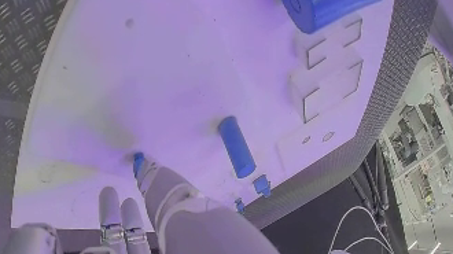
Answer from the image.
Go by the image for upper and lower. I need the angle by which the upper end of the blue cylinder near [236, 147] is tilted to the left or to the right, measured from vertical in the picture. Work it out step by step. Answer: Ends: upper [224, 119]; lower [248, 175]
Result: 23° left
